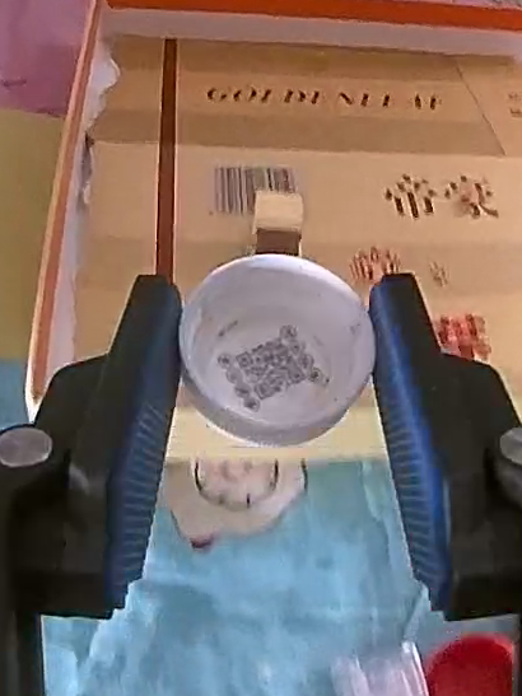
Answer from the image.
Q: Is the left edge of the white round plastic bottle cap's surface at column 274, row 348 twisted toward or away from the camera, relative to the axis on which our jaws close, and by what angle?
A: 0°
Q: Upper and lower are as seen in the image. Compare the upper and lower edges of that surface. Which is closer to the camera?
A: the lower edge
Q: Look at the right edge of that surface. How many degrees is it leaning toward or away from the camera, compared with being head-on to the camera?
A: 0°
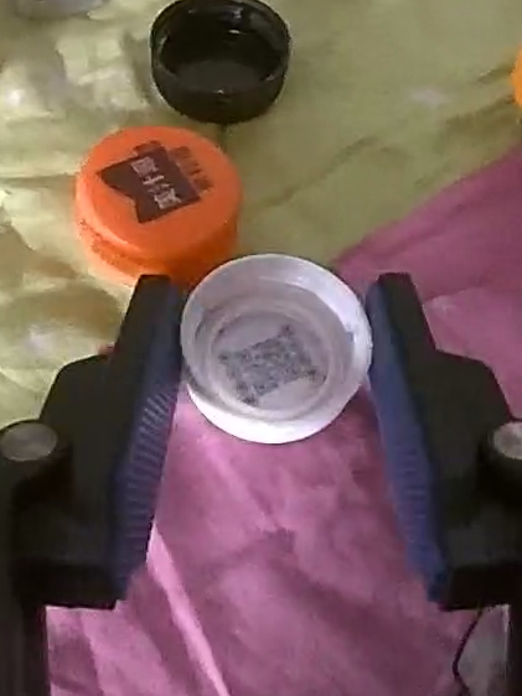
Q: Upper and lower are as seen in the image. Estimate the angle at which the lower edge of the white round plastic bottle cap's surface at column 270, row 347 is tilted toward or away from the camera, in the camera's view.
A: toward the camera by 3°
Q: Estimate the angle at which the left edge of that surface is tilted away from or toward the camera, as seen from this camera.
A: toward the camera by 3°
